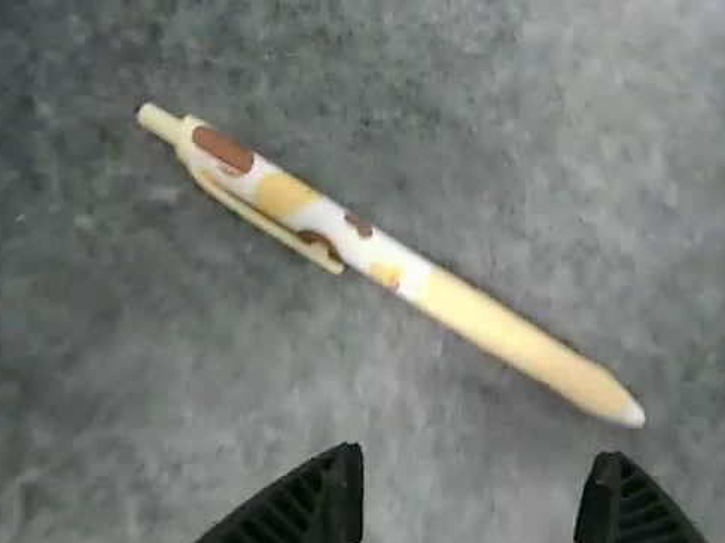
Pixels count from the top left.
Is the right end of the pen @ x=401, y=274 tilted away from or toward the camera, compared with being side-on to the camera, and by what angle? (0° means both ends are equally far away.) away by 3 degrees
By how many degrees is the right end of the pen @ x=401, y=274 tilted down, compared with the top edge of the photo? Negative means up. 31
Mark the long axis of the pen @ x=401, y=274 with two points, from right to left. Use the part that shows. x=647, y=418 and x=133, y=116
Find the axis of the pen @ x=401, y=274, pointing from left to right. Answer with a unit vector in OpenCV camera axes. x=0.87, y=0.50, z=0.00
